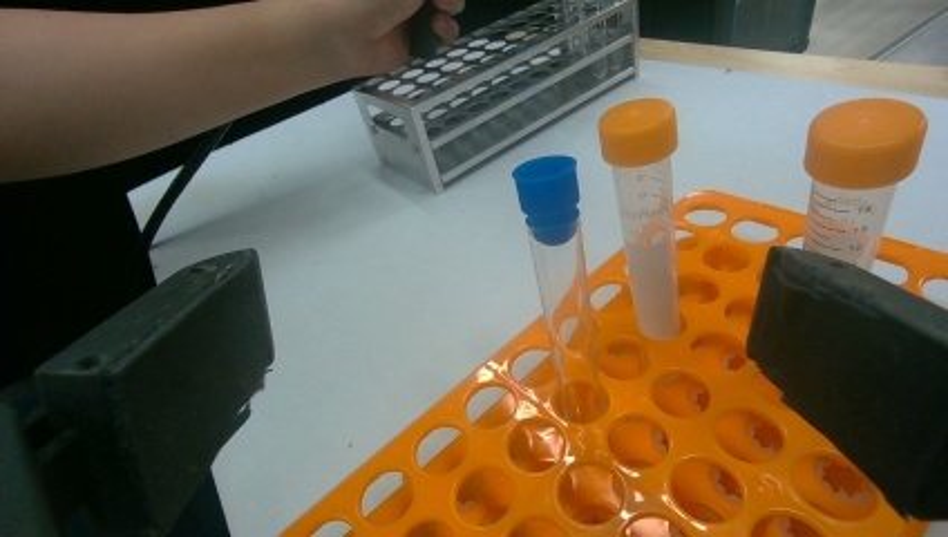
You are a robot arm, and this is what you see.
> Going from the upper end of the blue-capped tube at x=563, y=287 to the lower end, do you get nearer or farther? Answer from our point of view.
farther
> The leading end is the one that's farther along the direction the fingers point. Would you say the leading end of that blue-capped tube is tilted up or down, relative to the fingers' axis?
down
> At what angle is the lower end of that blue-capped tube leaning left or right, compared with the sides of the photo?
right by 9 degrees
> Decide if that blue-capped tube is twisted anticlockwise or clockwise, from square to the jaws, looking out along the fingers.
anticlockwise
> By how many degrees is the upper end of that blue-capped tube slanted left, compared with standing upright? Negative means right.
0
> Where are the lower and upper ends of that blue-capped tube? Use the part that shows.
x=583, y=422 and x=543, y=157
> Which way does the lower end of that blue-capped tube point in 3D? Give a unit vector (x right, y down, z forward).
x=0.22, y=0.80, z=0.56
